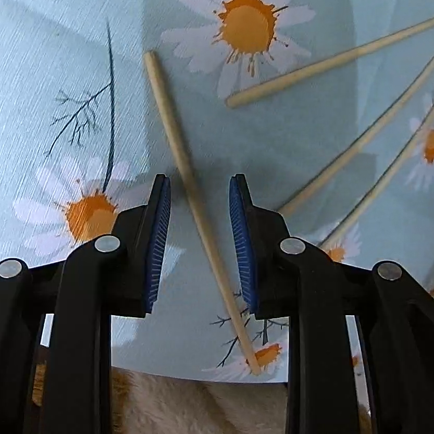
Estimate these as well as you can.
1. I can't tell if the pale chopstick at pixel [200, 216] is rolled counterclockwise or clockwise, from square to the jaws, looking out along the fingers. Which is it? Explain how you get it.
Ends: upper [148, 51]; lower [257, 374]
Axis, lower to upper (right, down, forward): (-0.26, -0.86, -0.45)
Fingers: (-0.05, -0.58, 0.82)
Result: Counterclockwise.
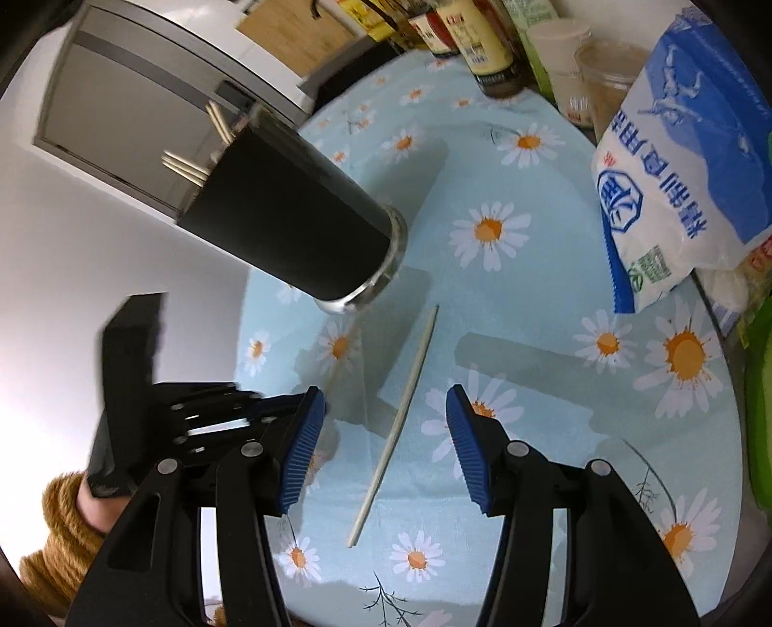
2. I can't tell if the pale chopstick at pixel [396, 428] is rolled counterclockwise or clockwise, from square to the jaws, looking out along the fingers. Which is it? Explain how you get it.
Ends: upper [436, 305]; lower [349, 547]
Axis, lower to upper (right, down, forward): (0.32, -0.93, 0.19)
Fingers: (-0.01, -0.23, 0.97)
Result: Clockwise.
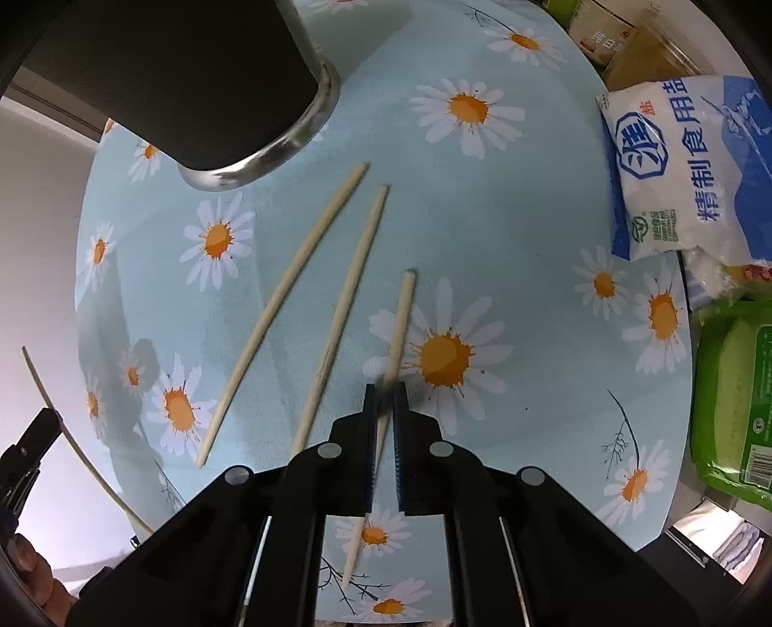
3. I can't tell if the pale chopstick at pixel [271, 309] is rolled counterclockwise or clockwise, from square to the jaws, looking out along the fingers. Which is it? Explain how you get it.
Ends: upper [366, 162]; lower [198, 467]
Axis, lower to upper (right, down, forward): (0.53, -0.84, -0.03)
Fingers: (-0.01, -0.23, 0.97)
Result: Clockwise.
